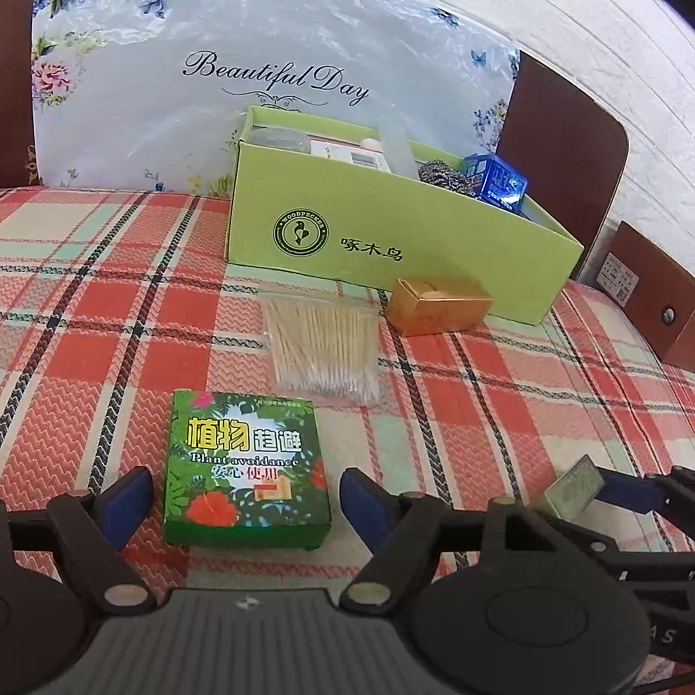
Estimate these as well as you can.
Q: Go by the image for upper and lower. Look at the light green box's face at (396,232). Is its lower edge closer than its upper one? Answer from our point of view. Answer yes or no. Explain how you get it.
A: Normal (right, down, forward): [0.12, 0.69, -0.72]
Result: No
